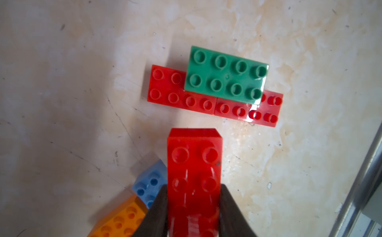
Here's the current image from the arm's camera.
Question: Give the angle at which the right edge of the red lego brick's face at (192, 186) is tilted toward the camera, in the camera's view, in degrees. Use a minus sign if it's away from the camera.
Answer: -2

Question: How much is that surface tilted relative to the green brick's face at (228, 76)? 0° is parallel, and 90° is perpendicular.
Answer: 6°

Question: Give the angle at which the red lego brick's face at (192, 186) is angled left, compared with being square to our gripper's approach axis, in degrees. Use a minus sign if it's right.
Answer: -1

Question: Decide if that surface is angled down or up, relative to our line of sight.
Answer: down

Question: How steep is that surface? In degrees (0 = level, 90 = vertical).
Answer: 4°

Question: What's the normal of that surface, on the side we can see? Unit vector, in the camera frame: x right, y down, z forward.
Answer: [0.01, 0.11, -0.99]

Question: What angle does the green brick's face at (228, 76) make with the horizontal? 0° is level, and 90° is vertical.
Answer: 3°

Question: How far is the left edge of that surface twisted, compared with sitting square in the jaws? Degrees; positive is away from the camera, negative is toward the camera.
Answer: -4

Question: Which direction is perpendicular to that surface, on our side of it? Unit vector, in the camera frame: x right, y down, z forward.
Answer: [0.05, 0.21, -0.98]

